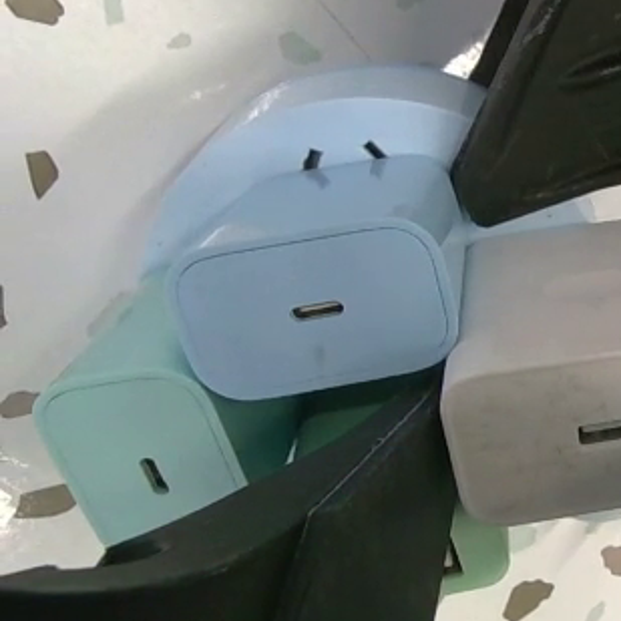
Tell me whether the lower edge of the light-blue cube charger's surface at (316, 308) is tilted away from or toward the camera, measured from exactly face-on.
Away.
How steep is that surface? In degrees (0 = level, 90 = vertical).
27 degrees.
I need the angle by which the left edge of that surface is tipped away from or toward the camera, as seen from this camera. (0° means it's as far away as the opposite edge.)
12 degrees away.
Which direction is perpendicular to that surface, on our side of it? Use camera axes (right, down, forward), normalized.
x=-0.20, y=0.38, z=-0.90
